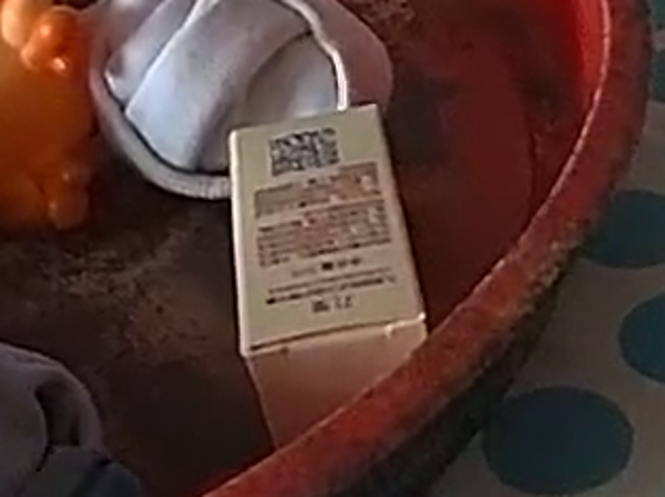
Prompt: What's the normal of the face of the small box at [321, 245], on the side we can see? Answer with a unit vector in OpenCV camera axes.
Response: [-0.18, -0.76, -0.63]

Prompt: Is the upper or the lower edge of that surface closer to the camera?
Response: Lower.

